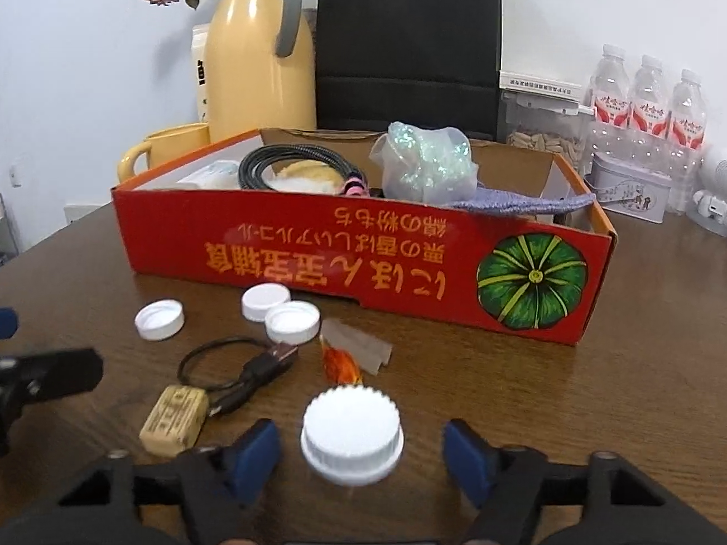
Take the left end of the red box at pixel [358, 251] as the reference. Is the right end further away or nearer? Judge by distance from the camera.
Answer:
nearer
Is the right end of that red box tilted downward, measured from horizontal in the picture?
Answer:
yes
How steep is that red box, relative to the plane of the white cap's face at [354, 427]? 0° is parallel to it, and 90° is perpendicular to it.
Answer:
2 deg
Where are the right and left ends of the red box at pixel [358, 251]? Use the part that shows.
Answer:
[606, 301] and [108, 221]
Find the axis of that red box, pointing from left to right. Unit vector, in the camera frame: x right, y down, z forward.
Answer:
x=0.95, y=0.17, z=-0.25
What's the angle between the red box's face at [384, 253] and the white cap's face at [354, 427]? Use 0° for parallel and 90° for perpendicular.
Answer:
90 deg
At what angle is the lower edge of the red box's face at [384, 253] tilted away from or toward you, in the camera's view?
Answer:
28 deg away
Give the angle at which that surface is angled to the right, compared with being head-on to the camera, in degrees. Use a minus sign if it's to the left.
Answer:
-16
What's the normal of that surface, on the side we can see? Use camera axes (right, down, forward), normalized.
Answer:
x=-0.29, y=0.50, z=-0.82
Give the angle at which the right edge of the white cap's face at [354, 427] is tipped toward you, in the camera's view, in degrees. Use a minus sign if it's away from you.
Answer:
3
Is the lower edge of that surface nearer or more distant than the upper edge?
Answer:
nearer
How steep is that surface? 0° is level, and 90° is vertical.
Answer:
3 deg
